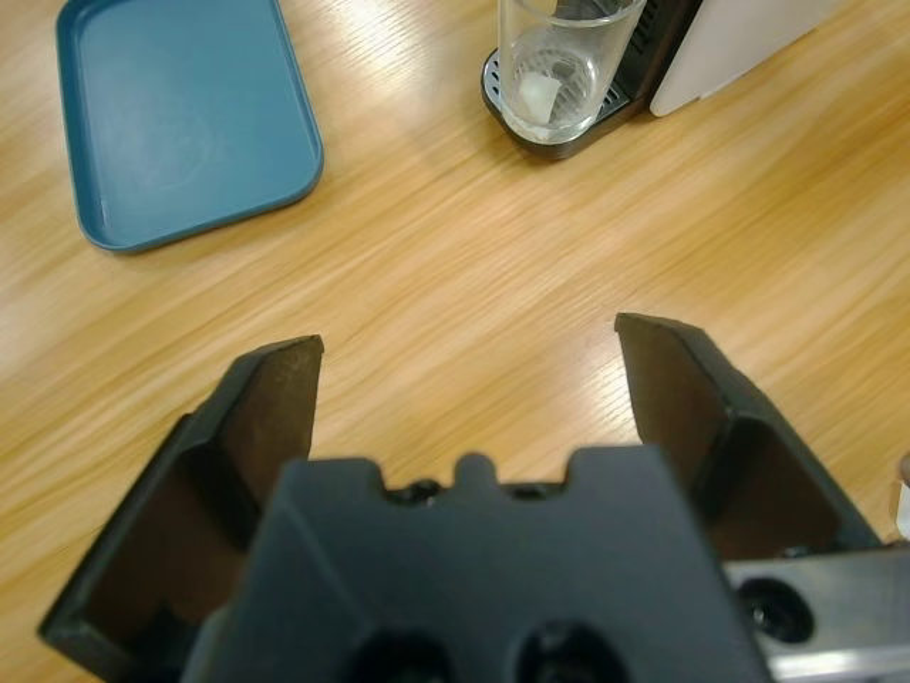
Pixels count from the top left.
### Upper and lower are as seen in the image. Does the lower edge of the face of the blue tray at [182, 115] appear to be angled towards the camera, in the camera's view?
Yes

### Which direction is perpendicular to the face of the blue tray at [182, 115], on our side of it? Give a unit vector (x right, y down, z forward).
x=-0.04, y=-0.23, z=-0.97

